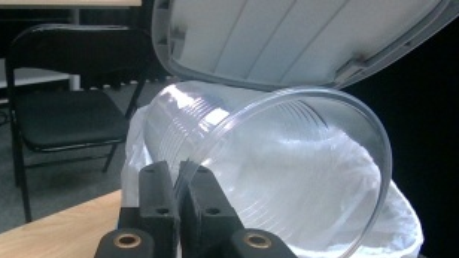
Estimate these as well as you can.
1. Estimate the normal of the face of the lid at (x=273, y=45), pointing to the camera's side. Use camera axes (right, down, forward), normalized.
(0.00, 0.89, -0.46)
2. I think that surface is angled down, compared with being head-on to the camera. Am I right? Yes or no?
Yes.
